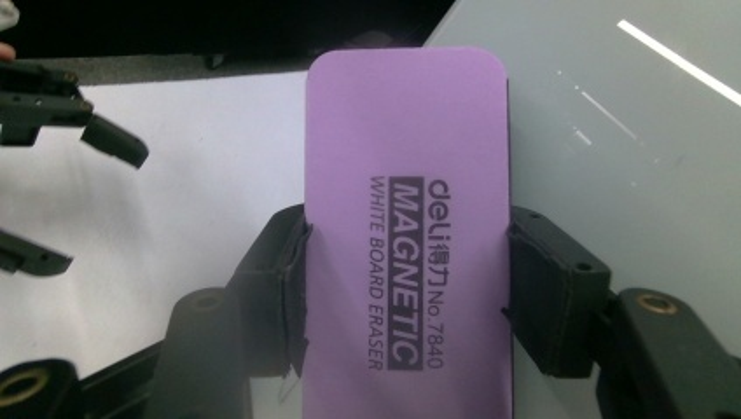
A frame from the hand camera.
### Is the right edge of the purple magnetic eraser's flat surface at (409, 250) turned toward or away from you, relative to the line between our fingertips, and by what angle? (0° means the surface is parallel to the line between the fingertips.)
6 deg toward me

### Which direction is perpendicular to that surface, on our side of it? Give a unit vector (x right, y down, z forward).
(-0.10, -0.02, -1.00)

